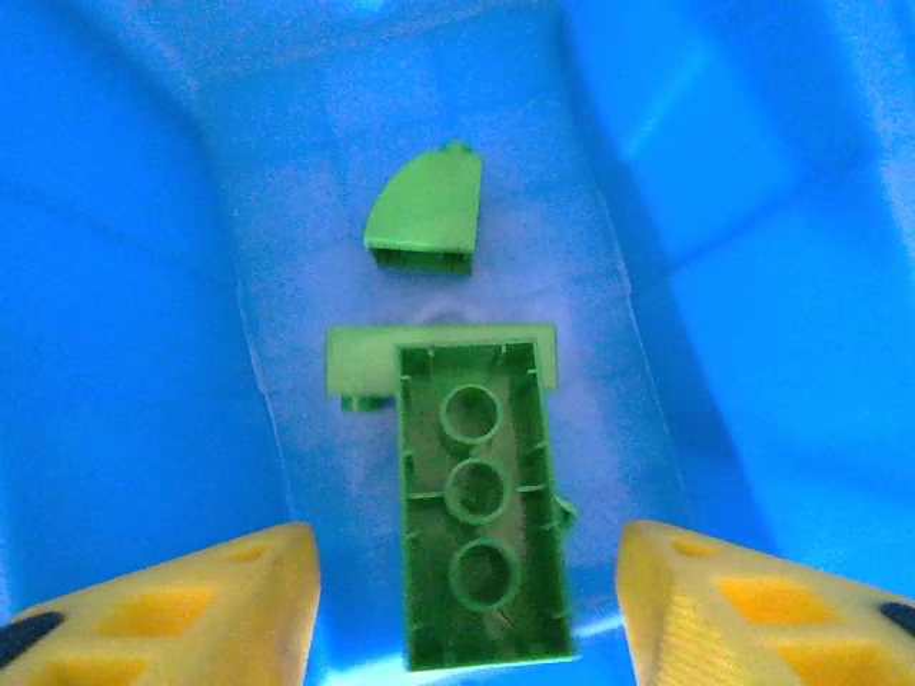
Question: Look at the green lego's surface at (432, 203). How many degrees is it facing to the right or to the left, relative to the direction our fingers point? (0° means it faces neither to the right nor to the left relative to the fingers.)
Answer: To the left by 1°.

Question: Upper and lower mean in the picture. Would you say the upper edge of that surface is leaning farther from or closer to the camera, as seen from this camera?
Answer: Farther from the camera.

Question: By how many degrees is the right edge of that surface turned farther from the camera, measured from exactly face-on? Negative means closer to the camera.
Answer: -5

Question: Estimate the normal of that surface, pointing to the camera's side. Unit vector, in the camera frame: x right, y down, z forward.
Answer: x=-0.04, y=-0.12, z=-0.99

